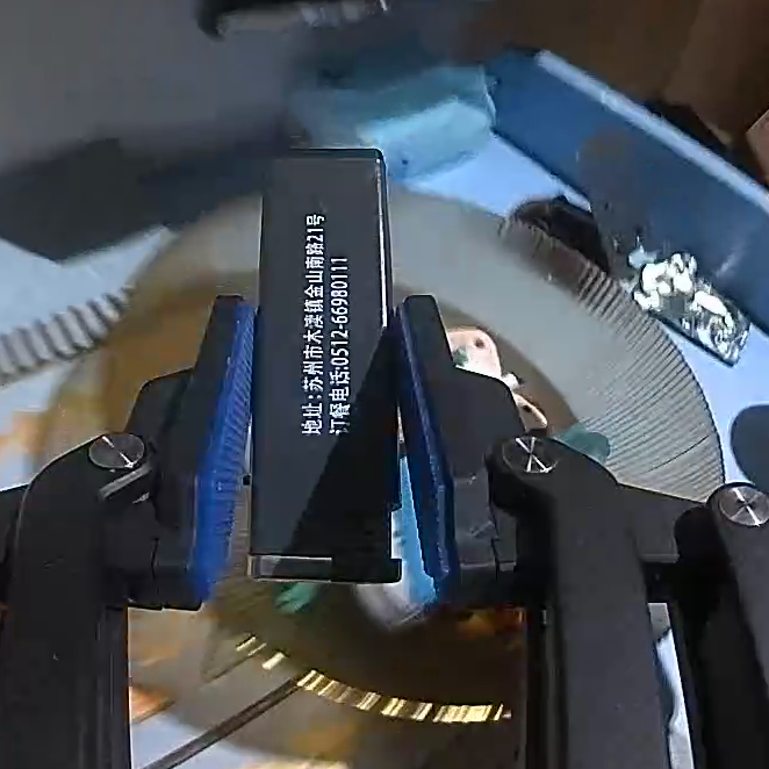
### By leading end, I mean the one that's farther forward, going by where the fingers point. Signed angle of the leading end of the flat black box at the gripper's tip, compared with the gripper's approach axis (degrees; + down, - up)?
-38

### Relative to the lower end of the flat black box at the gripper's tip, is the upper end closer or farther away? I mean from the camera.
farther away

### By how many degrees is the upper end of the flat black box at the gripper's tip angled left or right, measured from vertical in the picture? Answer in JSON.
{"direction": "right", "degrees": 1}

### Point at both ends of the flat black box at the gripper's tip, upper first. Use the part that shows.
(326, 148) and (315, 583)

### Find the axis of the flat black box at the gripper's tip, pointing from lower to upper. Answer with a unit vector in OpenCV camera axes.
(-0.02, -0.96, 0.29)

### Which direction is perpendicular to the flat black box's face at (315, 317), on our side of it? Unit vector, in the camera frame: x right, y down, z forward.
(0.09, -0.31, -0.95)

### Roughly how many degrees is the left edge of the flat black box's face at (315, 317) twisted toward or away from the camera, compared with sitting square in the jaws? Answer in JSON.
{"direction": "none", "degrees": 0}

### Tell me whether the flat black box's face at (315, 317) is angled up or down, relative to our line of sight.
up

